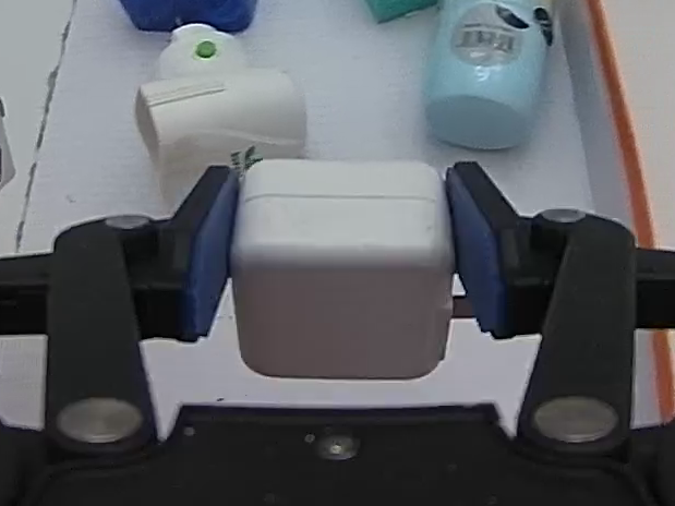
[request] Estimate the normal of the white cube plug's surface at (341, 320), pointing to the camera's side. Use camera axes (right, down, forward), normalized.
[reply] (0.00, 0.65, -0.76)
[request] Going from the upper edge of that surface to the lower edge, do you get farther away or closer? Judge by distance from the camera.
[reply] Farther away
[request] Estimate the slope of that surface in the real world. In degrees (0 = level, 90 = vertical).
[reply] 63 deg
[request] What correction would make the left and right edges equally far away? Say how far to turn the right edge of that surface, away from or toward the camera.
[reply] 0 deg
